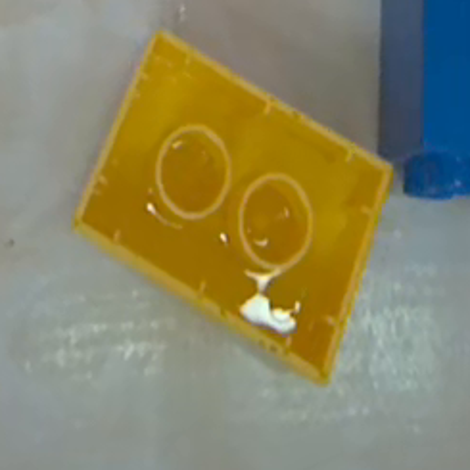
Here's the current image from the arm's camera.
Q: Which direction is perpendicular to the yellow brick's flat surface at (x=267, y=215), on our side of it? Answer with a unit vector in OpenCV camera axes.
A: [0.14, -0.03, -0.99]
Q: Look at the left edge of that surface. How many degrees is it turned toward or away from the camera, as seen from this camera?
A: toward by 9°
